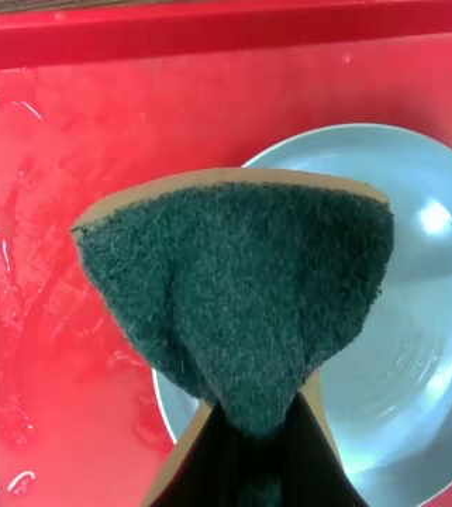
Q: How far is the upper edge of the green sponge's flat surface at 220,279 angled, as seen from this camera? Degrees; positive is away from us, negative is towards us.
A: -5
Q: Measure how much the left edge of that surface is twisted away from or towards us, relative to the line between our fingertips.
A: 3 degrees towards.
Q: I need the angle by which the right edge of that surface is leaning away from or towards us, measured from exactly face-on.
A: 2 degrees towards.
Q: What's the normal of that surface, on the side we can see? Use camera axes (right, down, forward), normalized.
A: (-0.03, 0.03, -1.00)
